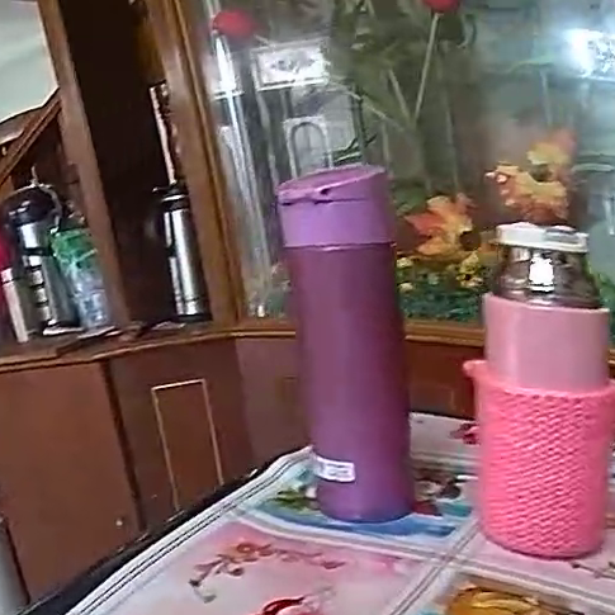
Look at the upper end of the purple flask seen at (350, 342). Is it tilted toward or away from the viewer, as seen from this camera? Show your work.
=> Ends: upper (318, 167); lower (371, 521)
Axis, lower to upper (right, down, forward): (-0.13, -0.98, -0.11)
Result: Toward the viewer.
